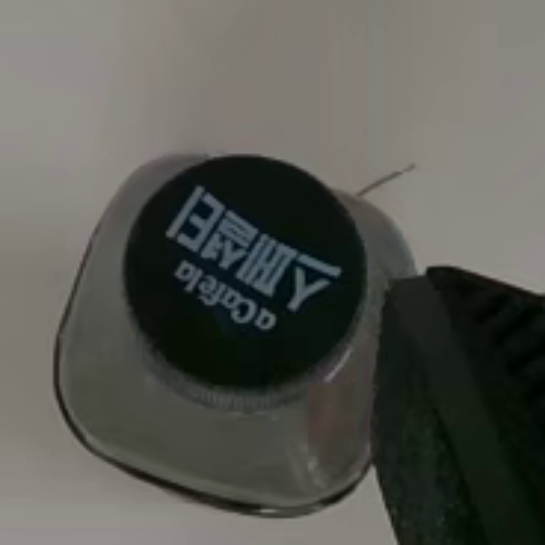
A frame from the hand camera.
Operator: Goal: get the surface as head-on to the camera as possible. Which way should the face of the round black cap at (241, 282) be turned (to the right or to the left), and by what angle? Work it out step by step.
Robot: Normal (right, down, forward): [0.07, -0.20, -0.98]
Result: turn it 3° to the left
